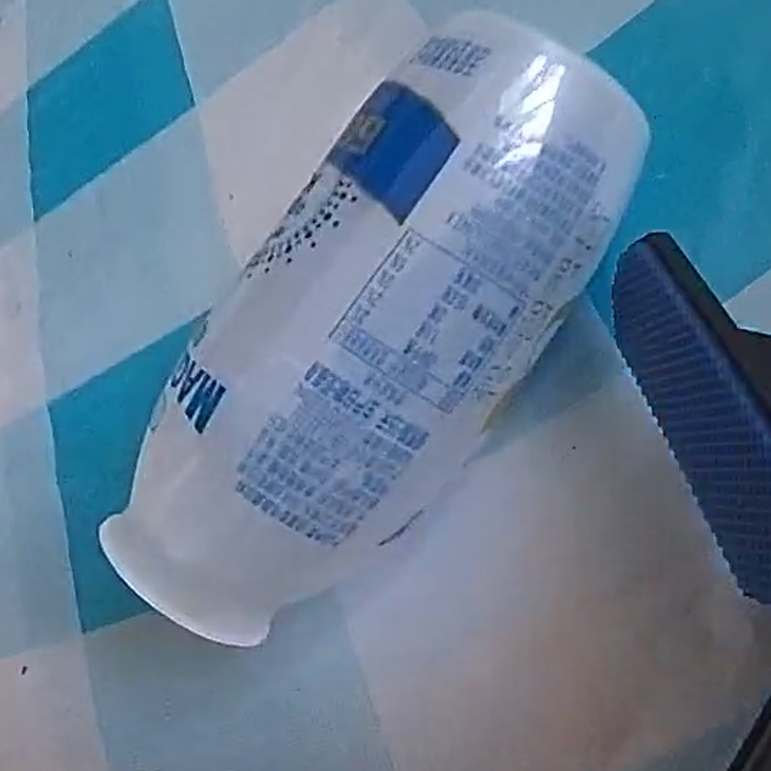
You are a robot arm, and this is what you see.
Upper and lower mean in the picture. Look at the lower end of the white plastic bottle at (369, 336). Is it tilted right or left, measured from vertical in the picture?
Left
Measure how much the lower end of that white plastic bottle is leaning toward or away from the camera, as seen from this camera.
9 degrees away
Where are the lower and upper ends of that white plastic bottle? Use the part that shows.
(163, 614) and (553, 39)
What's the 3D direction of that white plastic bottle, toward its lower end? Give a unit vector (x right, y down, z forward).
[-0.55, 0.82, 0.17]
